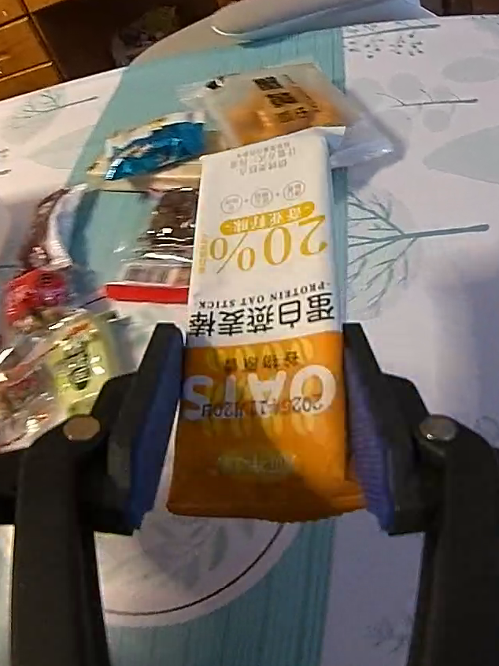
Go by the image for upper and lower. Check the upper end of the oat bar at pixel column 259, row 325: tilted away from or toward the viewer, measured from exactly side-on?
Away.
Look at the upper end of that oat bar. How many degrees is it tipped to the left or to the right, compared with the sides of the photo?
1° right.
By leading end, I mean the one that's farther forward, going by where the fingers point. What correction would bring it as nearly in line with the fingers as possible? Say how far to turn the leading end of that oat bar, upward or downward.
Turn it 39° down.
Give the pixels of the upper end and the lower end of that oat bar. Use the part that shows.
column 263, row 125 and column 254, row 522
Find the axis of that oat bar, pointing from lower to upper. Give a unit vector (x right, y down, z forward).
[0.03, -0.93, 0.37]
